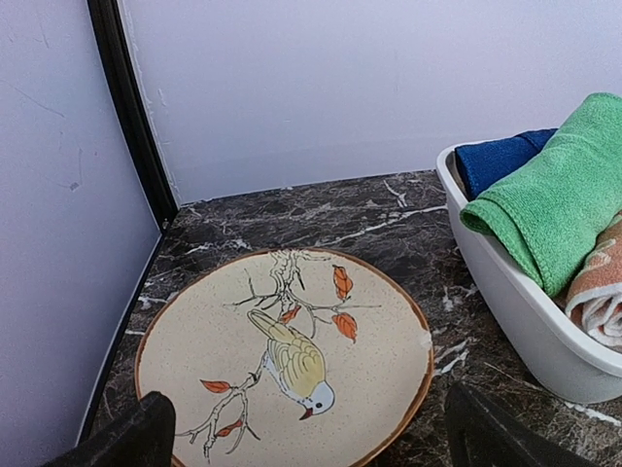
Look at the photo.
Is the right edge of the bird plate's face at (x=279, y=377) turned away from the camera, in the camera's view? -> no
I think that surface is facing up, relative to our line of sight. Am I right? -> yes
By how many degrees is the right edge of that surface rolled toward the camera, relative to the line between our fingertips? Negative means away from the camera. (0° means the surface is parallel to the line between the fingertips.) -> 7
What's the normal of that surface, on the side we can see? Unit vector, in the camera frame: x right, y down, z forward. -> x=-0.12, y=-0.82, z=-0.56
